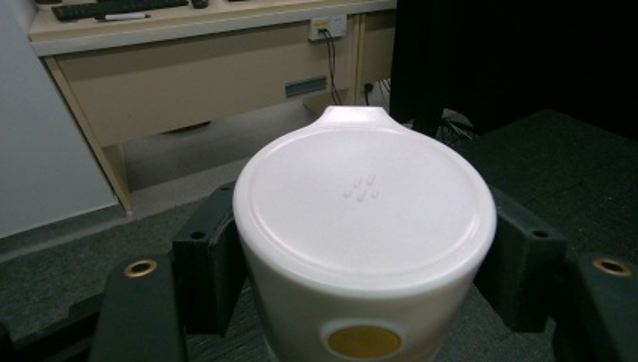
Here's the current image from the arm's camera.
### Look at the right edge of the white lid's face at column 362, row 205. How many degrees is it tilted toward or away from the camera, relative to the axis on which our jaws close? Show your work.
Normal (right, down, forward): x=0.04, y=-0.71, z=-0.70
Line between the fingertips: x=1.00, y=0.00, z=0.00
Result: 2 degrees away

